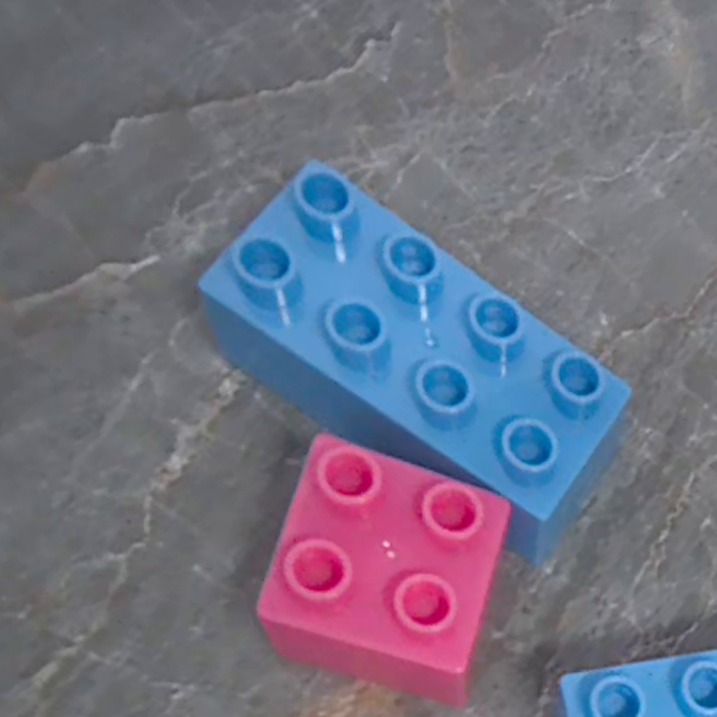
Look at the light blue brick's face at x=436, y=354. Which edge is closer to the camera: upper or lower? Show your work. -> Normal (right, down, forward): x=-0.04, y=-0.50, z=-0.86
Result: The lower edge.
